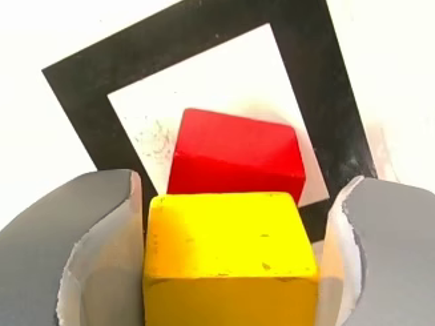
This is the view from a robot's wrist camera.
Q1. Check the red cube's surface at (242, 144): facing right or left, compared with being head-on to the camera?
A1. Right

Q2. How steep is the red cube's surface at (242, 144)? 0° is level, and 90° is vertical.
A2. 87°

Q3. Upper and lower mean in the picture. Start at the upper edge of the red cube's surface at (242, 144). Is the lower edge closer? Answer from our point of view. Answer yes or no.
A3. Yes

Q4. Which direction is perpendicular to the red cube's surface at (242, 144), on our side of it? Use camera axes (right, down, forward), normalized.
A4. [0.17, -0.87, -0.47]

